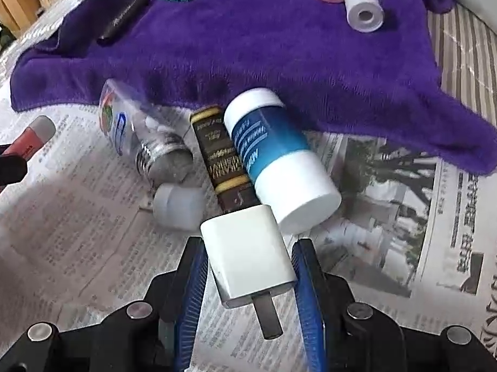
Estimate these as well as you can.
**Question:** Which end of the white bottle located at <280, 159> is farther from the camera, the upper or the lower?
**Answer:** Upper.

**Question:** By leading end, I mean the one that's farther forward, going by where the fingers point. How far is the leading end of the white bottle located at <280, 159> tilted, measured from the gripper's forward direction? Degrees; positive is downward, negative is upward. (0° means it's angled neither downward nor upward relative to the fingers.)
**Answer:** -41

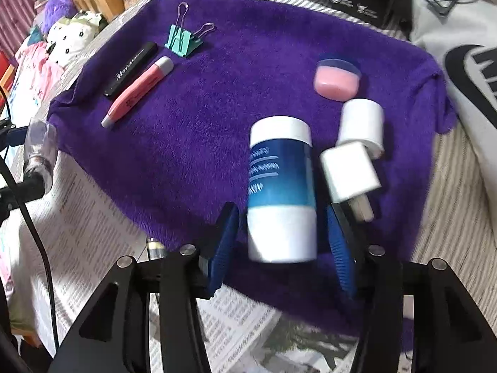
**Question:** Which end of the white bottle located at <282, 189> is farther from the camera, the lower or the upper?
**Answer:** Upper.

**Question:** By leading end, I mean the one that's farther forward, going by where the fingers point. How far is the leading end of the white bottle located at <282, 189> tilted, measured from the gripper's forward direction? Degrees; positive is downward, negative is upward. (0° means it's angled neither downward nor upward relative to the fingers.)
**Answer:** -52

